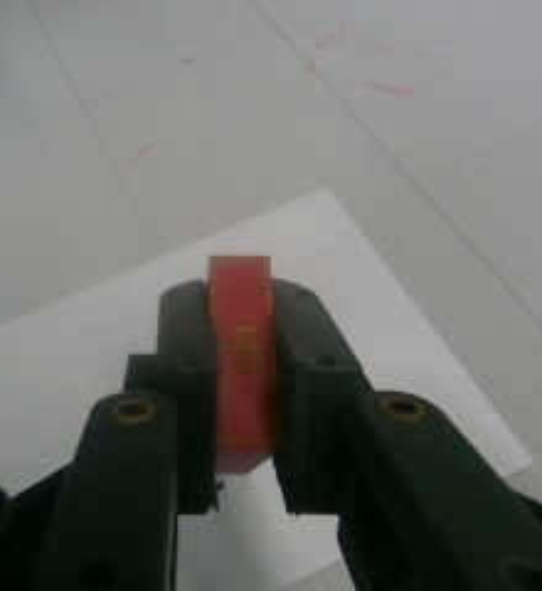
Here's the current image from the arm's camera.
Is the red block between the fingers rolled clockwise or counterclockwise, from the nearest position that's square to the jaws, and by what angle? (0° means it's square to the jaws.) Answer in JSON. {"direction": "none", "degrees": 0}
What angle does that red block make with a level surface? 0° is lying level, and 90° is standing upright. 4°
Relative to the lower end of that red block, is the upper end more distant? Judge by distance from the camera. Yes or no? Yes
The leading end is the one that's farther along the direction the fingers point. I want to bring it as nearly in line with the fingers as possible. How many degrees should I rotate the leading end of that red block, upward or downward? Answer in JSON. {"turn": "down", "degrees": 47}
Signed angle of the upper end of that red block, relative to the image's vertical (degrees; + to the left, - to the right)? 3
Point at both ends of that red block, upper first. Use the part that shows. x=239, y=256 and x=249, y=474
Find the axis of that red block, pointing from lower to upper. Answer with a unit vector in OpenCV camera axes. x=-0.07, y=-0.91, z=0.41
